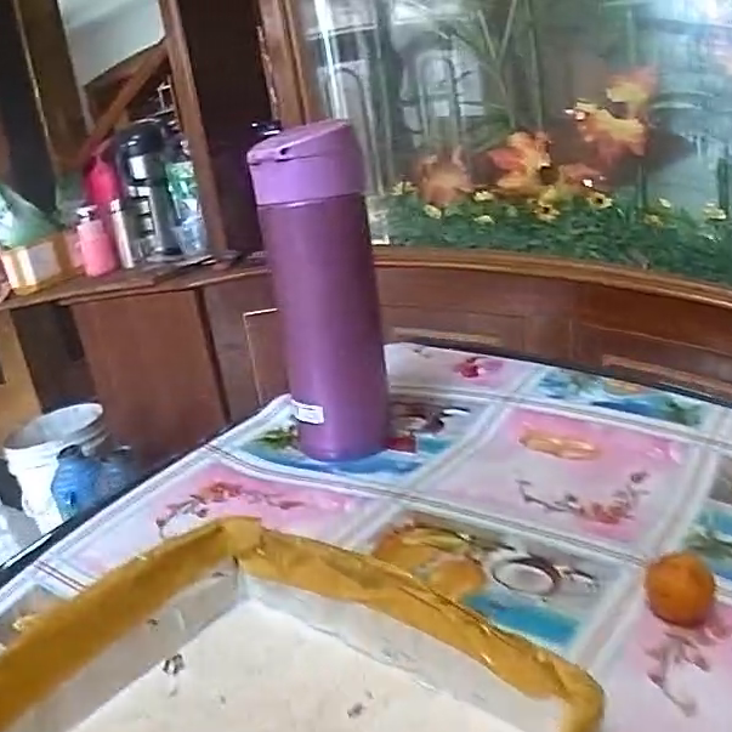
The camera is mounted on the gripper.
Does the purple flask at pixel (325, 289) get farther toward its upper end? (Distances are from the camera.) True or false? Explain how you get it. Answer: Ends: upper (300, 123); lower (347, 459)
Axis, lower to upper (right, down, forward): x=-0.09, y=-0.96, z=-0.28
Result: false
